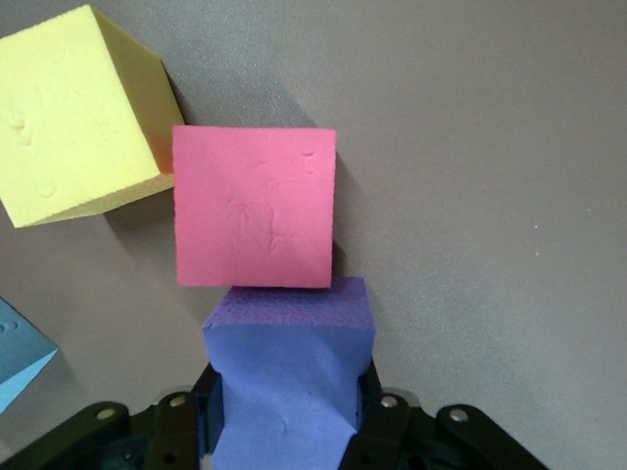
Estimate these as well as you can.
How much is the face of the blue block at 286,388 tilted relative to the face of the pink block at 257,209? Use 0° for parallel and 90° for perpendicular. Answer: 2°
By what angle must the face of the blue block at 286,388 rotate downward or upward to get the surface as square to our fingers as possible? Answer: turn it upward by 5°
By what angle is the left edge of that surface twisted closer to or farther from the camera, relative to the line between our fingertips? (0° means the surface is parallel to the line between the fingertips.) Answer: 0°
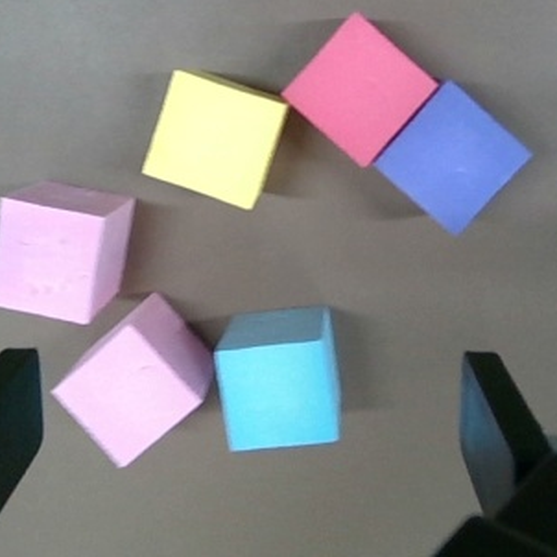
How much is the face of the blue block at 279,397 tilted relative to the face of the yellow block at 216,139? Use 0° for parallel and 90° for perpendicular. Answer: 2°
